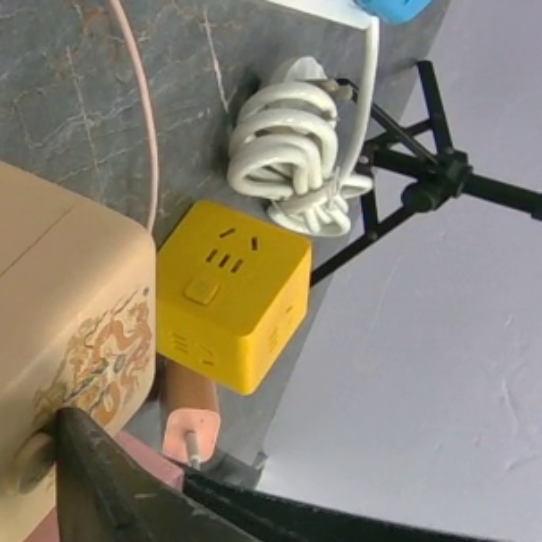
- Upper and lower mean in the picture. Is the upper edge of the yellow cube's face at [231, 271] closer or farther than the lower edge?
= farther
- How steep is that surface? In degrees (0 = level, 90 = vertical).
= 90 degrees
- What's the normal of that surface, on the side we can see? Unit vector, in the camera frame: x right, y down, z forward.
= x=0.02, y=-0.56, z=-0.83
